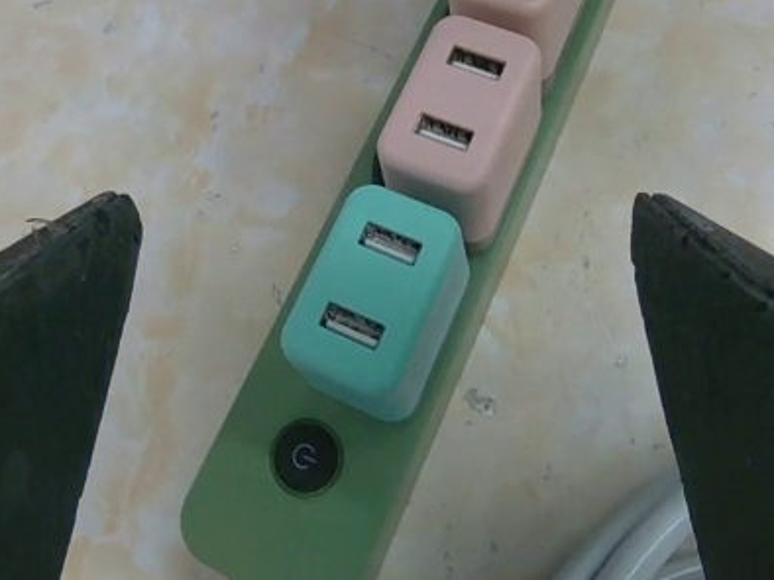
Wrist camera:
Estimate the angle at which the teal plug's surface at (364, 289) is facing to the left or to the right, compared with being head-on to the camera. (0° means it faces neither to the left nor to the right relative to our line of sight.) 7° left
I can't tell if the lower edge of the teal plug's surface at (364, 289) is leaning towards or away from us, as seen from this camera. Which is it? towards
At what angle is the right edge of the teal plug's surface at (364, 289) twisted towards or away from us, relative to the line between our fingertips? 6° towards
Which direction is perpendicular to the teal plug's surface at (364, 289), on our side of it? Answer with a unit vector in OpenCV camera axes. (-0.10, -0.24, -0.97)
